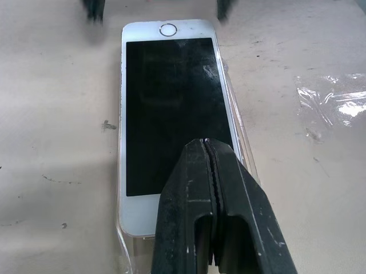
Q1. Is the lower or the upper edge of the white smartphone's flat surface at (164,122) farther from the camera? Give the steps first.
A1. Normal (right, down, forward): (0.09, -0.42, -0.90)
Result: the upper edge

